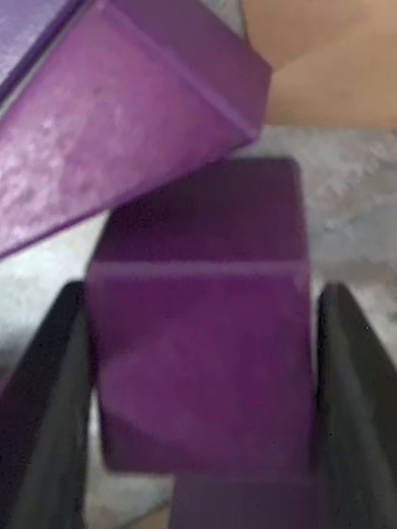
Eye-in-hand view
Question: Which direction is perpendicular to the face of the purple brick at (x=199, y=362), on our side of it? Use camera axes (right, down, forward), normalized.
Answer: (-0.11, 0.53, -0.84)

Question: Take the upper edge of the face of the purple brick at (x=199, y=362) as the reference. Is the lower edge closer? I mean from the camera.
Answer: nope

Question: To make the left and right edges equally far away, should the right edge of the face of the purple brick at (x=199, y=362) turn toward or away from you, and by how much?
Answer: turn it 7° away from me

